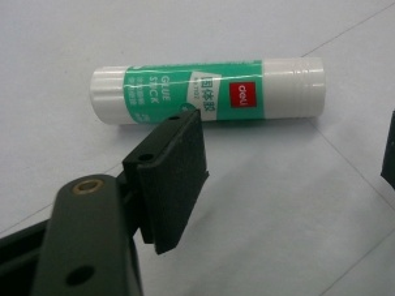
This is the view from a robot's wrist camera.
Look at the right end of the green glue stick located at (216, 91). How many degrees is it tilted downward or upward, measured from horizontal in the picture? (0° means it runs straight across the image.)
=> 0°
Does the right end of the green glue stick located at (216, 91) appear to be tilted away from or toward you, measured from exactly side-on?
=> toward
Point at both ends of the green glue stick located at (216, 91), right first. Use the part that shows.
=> (325, 91) and (89, 92)
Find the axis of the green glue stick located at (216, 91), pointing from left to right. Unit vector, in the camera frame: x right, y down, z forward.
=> x=0.97, y=-0.01, z=-0.25
